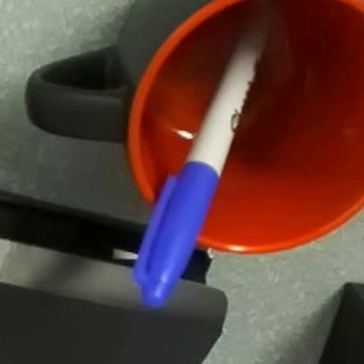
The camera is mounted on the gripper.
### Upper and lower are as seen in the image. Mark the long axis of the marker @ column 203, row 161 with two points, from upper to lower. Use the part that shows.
column 266, row 9 and column 143, row 304

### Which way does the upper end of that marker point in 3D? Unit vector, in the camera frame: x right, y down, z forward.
x=0.31, y=-0.75, z=0.58

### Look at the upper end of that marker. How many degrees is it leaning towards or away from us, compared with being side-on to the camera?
away from us by 39°

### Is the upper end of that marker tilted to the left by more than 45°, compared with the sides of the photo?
no

